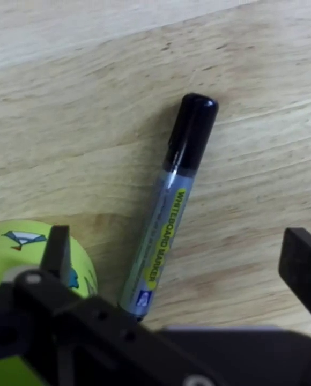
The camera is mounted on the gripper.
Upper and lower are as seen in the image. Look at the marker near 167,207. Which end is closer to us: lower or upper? The upper end
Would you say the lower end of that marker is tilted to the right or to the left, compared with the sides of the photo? To the left
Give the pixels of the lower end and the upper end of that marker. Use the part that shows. 132,318 and 202,95
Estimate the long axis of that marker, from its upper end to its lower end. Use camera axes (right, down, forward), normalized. (-0.28, 0.93, 0.23)
